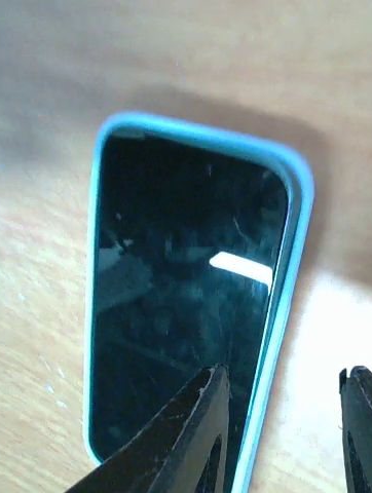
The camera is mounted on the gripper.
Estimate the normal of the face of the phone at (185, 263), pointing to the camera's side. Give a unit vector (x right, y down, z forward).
x=-0.55, y=0.24, z=-0.80
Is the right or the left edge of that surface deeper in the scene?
left
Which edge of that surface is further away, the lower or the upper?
lower
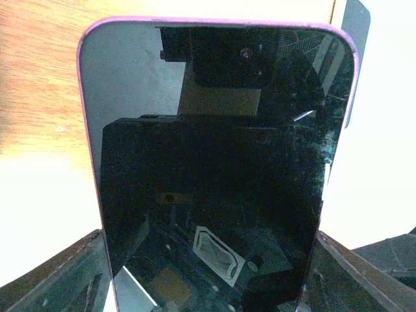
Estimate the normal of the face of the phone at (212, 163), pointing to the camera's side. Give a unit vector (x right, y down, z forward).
x=-0.06, y=0.31, z=-0.95
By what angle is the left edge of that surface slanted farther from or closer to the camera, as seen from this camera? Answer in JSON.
{"direction": "farther", "degrees": 2}
